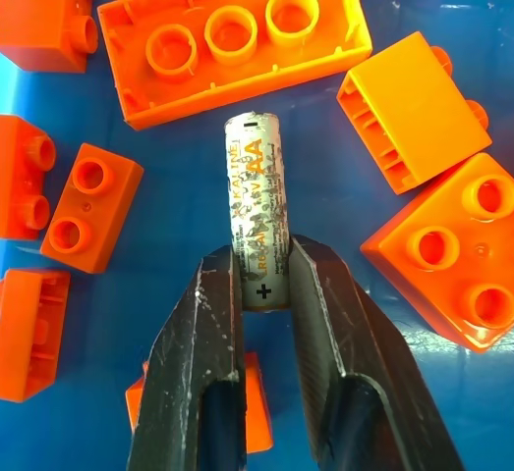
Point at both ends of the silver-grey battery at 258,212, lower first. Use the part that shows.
265,310 and 251,112
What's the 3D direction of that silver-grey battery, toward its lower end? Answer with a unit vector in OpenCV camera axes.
[0.07, 0.99, -0.12]
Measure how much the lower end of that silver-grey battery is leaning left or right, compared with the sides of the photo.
right by 4°
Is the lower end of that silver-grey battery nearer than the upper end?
yes
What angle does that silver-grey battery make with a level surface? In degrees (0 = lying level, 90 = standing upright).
5°
